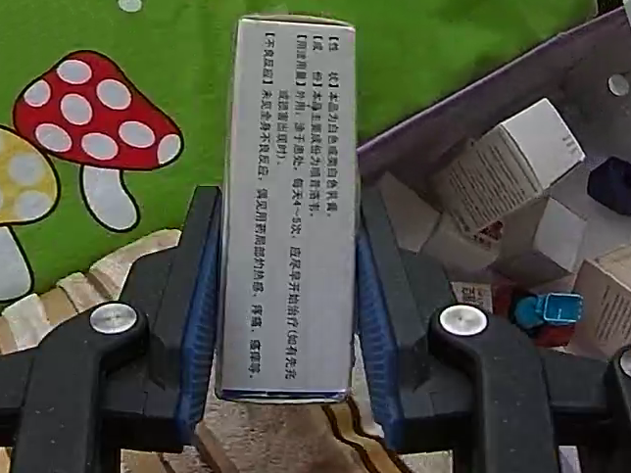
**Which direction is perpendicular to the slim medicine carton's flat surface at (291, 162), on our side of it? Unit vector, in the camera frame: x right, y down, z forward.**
[0.14, -0.10, -0.99]

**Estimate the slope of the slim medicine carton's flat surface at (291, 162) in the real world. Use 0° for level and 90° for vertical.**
15°

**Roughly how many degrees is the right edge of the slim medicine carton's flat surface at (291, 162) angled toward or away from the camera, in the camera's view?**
6° away from the camera

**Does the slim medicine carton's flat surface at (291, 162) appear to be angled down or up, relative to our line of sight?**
up

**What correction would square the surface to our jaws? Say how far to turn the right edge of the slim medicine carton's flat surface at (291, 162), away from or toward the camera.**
turn it 4° toward the camera

